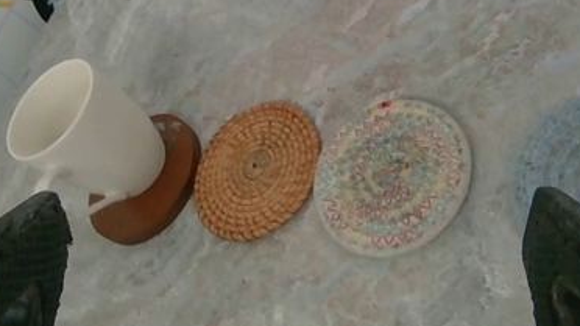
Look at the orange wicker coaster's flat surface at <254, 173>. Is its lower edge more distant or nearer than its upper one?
nearer
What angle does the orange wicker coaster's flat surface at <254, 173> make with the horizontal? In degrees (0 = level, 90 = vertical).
1°
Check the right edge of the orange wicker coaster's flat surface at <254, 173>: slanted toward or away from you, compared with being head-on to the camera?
toward me
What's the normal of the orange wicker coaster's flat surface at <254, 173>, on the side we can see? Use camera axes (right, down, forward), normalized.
x=-0.49, y=-0.42, z=-0.77
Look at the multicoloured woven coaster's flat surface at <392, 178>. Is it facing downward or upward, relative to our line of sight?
upward
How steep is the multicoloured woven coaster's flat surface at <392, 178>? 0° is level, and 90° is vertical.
1°
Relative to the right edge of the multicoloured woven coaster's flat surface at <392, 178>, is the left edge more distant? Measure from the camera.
yes
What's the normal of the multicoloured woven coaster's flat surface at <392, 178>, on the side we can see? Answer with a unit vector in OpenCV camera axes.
x=-0.52, y=-0.42, z=-0.75
